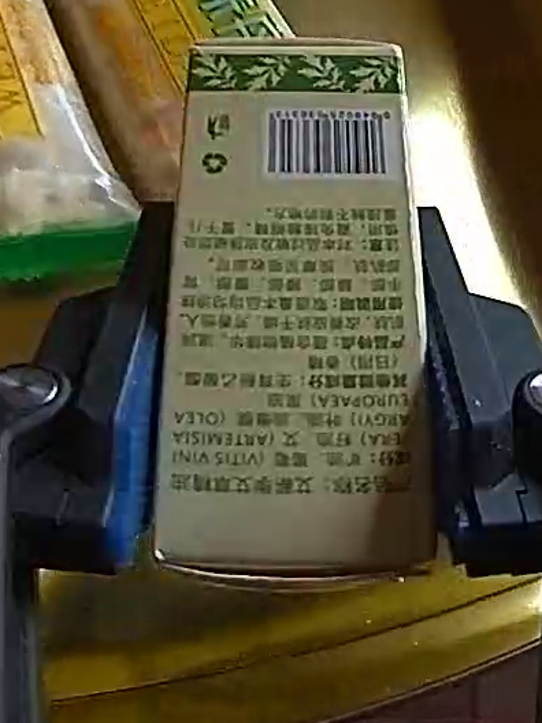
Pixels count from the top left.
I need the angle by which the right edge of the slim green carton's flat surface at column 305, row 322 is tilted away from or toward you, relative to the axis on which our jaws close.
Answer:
toward by 6 degrees
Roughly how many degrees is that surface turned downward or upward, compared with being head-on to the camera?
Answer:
up by 18 degrees
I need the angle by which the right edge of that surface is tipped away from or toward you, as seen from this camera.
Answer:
toward by 4 degrees
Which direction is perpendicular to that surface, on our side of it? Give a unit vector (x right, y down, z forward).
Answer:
(-0.10, -0.26, -0.96)
